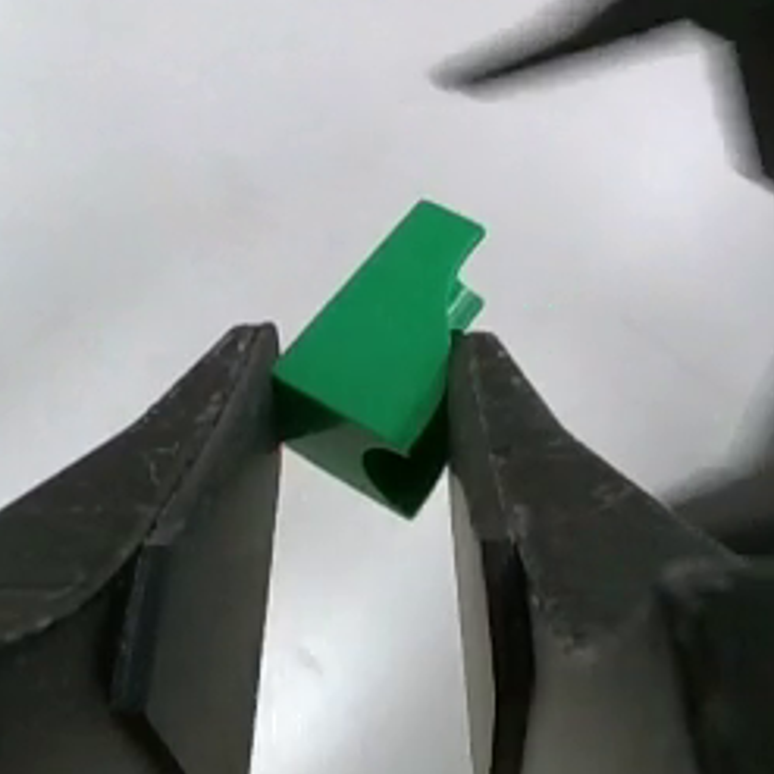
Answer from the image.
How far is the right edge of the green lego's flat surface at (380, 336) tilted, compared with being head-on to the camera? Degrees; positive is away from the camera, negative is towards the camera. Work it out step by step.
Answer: Normal (right, down, forward): [0.02, -0.51, -0.86]
Result: 1
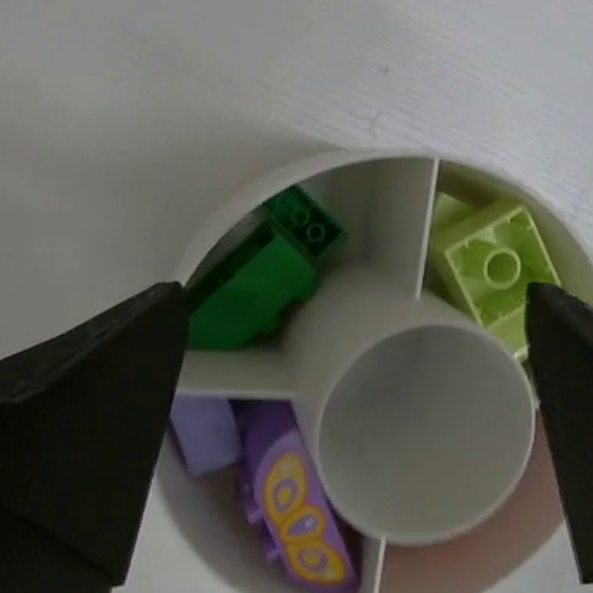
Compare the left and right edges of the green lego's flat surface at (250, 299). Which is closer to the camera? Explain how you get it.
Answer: Normal (right, down, forward): [0.23, 0.20, -0.95]
Result: left
